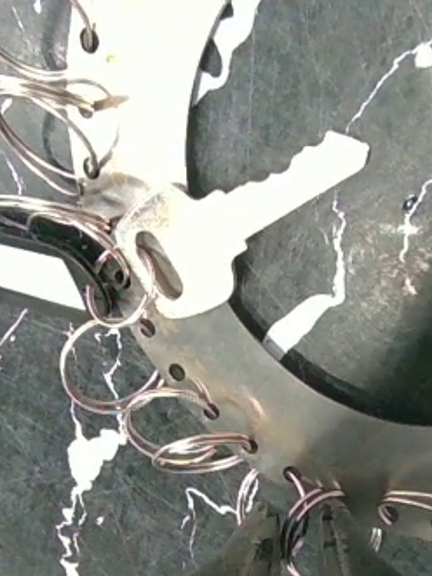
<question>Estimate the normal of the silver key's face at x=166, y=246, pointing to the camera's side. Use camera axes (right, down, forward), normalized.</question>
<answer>x=-0.52, y=0.24, z=-0.82</answer>
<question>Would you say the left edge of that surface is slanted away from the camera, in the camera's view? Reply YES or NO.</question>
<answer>YES</answer>
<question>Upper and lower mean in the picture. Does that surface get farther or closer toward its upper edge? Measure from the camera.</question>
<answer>closer</answer>
